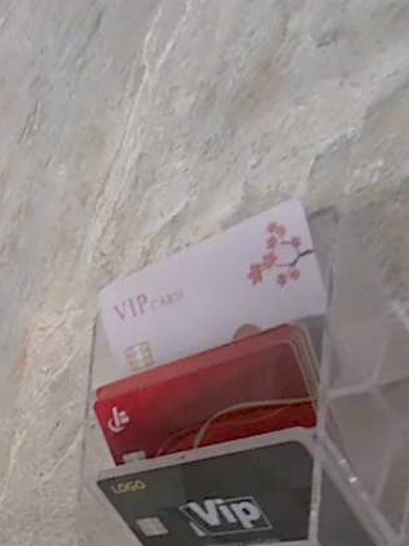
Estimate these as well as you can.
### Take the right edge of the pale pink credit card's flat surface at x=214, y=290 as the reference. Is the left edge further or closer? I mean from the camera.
Further.

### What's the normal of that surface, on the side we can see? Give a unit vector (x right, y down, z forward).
x=-0.58, y=0.12, z=-0.80

